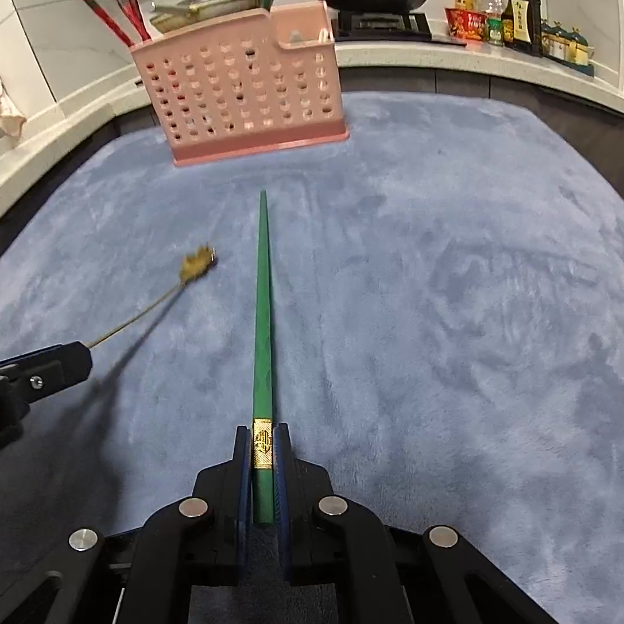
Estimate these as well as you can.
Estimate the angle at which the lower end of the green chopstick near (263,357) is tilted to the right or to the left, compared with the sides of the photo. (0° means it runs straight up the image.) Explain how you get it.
Ends: lower (263,523); upper (263,190)
Result: 0°
